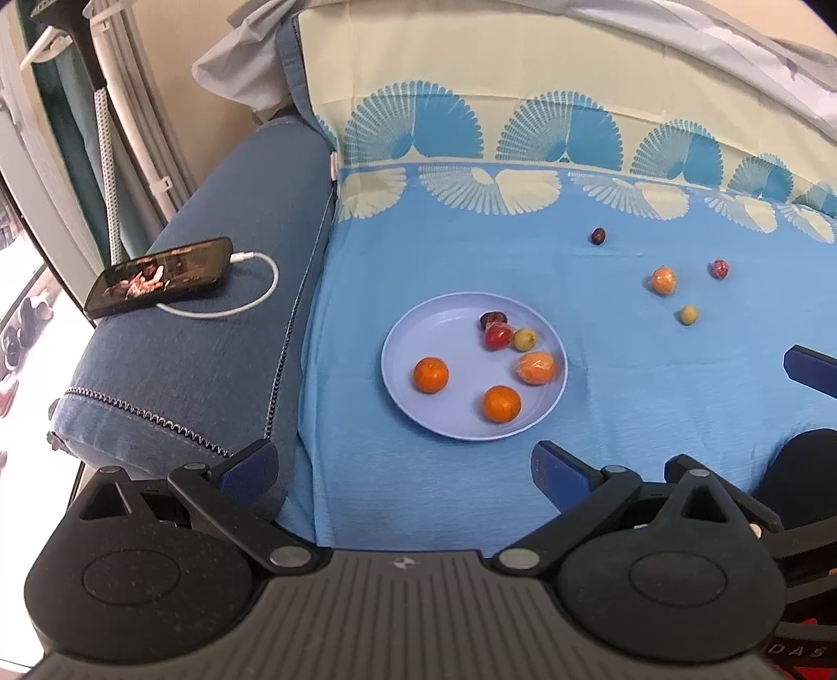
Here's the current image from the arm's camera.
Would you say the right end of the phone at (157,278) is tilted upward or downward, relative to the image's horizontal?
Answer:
upward
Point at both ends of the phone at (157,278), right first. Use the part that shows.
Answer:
(235,256) and (82,303)
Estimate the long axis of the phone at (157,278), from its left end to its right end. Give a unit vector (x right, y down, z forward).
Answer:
(0.94, -0.22, 0.26)
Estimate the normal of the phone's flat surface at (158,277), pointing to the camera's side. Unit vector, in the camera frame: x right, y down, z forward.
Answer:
(0.05, -0.66, -0.75)
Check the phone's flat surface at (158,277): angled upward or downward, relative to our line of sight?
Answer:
upward
